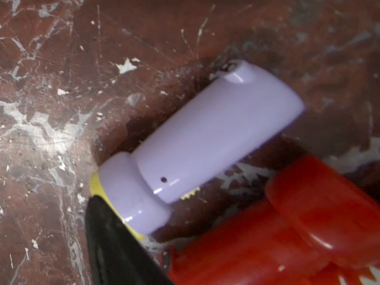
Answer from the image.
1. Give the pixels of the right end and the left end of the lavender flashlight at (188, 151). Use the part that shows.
(281, 80) and (112, 209)
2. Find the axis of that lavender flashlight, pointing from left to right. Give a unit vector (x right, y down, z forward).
[0.75, -0.66, -0.02]
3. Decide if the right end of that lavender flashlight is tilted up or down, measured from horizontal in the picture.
Up.
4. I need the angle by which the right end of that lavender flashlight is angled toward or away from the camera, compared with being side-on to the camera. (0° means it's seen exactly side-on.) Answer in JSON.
{"direction": "toward", "degrees": 3}
